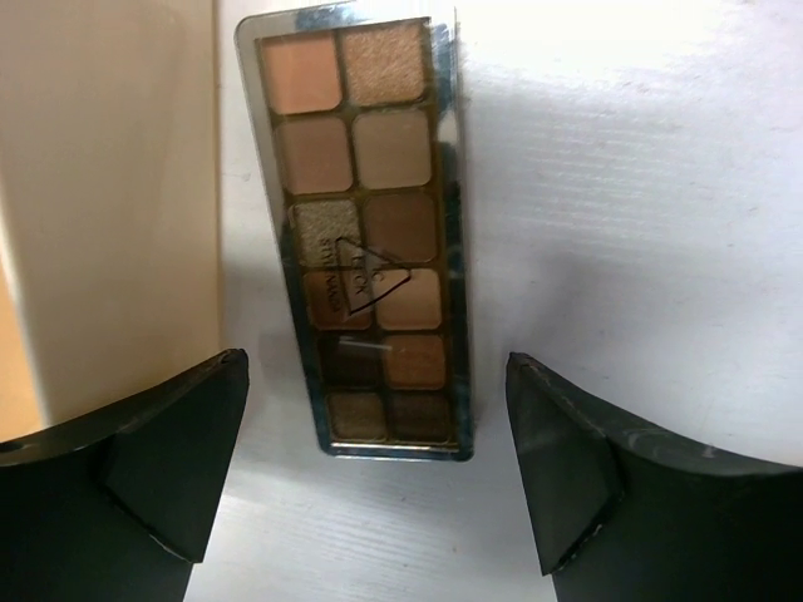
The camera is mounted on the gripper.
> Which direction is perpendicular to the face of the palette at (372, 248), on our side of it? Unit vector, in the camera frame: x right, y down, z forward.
(-0.18, 0.41, -0.89)
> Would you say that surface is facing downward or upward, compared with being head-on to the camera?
down
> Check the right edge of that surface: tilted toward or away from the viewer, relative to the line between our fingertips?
toward
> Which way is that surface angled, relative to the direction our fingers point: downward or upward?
up
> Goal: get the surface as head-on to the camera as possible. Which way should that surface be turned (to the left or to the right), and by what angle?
turn it 14° right
